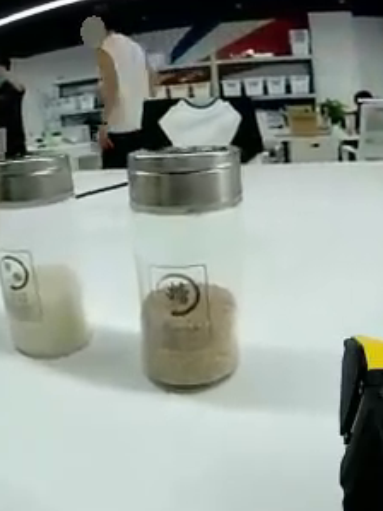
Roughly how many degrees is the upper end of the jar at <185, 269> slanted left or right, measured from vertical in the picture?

left by 3°

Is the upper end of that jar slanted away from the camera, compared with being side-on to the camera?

no

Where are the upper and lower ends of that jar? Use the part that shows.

<177, 148> and <189, 389>

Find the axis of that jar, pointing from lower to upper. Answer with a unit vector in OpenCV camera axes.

[-0.05, -0.94, -0.35]

